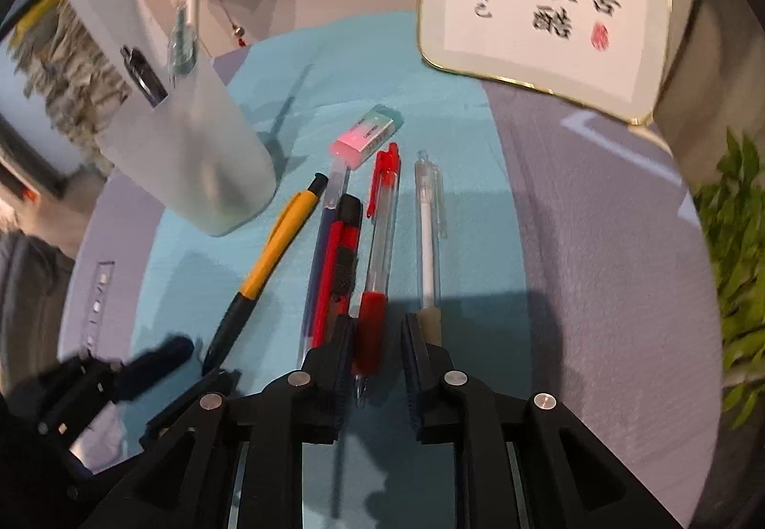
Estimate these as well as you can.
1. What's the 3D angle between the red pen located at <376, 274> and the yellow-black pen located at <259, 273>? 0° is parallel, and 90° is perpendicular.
24°
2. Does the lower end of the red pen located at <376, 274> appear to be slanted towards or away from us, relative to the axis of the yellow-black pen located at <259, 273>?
Towards
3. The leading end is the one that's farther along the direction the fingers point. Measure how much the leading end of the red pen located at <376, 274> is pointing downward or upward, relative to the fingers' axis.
51° up
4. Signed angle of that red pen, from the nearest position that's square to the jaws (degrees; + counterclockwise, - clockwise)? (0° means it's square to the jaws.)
-7
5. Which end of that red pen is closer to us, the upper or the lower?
Lower
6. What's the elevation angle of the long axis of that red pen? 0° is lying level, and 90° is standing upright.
2°
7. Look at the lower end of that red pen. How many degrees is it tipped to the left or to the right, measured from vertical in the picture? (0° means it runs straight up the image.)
6° left
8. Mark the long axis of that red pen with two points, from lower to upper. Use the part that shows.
<363, 404> and <390, 142>
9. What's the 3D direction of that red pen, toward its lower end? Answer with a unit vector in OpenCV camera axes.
x=-0.09, y=0.93, z=-0.36
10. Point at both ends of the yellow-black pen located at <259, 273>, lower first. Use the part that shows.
<206, 376> and <322, 173>
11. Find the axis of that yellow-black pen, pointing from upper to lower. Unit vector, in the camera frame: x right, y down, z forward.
x=-0.47, y=0.86, z=-0.20
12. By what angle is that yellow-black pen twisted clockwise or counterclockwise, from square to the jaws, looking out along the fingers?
32° CW
